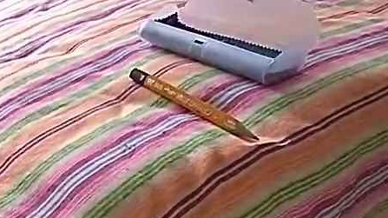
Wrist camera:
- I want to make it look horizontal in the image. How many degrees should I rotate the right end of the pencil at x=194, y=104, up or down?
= turn it 28° up
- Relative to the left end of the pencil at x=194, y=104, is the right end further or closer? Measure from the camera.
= closer
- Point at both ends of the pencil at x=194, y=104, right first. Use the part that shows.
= x=258, y=139 and x=130, y=71
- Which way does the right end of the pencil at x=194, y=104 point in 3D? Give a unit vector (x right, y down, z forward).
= [0.65, 0.37, -0.67]
